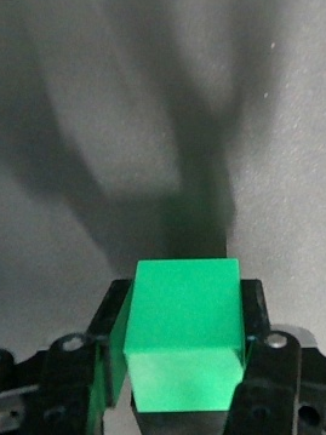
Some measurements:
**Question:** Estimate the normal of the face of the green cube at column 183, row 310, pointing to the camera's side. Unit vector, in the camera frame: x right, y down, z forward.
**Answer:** x=-0.05, y=-0.74, z=-0.67

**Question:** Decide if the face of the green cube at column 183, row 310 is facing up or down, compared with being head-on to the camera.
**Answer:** Up.

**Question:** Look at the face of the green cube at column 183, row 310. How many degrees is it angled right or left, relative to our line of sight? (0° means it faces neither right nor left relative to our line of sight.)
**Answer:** 2 deg left.

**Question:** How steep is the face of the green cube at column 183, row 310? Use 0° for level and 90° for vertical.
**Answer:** 89 deg.

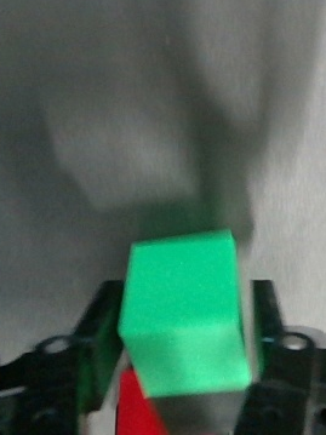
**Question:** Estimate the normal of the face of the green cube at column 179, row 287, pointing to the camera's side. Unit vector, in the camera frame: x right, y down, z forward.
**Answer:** x=-0.20, y=-0.72, z=-0.67

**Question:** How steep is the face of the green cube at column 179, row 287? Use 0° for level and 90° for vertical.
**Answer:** 89 deg.

